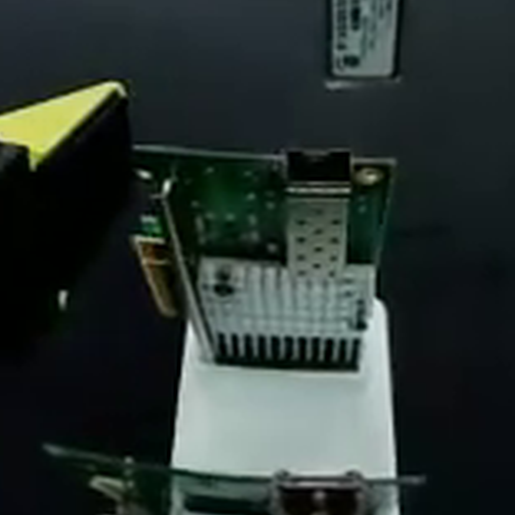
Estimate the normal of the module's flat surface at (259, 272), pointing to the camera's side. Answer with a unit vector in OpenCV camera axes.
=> (-0.07, 0.83, -0.55)
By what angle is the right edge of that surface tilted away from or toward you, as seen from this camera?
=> Toward by 7°
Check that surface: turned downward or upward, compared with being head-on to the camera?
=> Down
